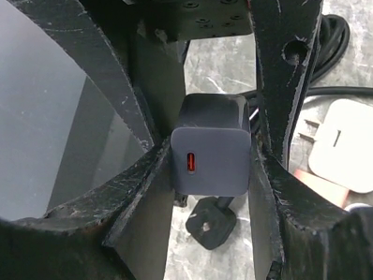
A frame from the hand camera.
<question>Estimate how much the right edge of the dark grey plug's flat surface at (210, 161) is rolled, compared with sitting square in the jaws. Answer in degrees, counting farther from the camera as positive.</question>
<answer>0</answer>
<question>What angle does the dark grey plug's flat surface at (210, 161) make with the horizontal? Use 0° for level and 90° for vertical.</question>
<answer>42 degrees.</answer>
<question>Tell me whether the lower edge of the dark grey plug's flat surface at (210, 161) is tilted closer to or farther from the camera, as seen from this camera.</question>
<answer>Farther.</answer>
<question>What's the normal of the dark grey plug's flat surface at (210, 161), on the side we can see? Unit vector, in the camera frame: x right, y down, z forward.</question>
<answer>x=-0.11, y=0.45, z=-0.88</answer>
